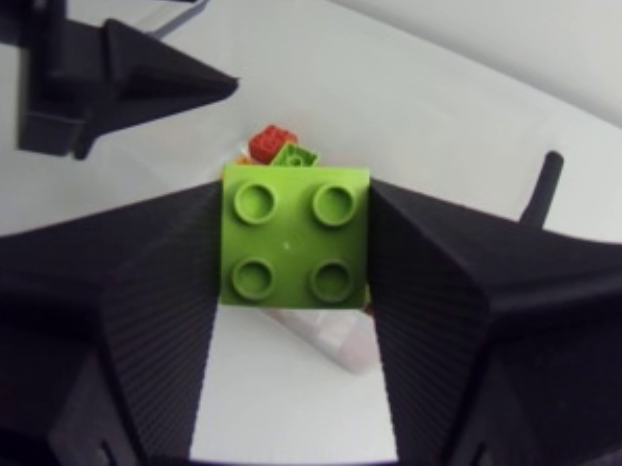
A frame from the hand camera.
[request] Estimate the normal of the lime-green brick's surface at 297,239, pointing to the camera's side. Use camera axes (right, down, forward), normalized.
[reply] [0.00, 0.17, -0.99]
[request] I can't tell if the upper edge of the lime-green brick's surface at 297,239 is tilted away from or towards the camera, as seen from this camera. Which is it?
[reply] towards
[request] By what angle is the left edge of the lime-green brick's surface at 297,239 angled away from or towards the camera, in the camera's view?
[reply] away by 2 degrees
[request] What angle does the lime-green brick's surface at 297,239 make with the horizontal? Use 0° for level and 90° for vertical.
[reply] 37 degrees
